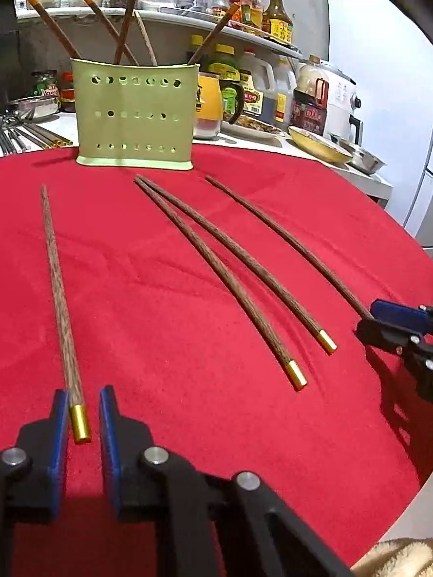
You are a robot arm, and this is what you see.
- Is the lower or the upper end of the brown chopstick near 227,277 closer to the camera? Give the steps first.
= Ends: upper 135,178; lower 302,388
Axis, lower to upper (right, down, forward): [-0.50, -0.66, 0.56]
Result: the lower end
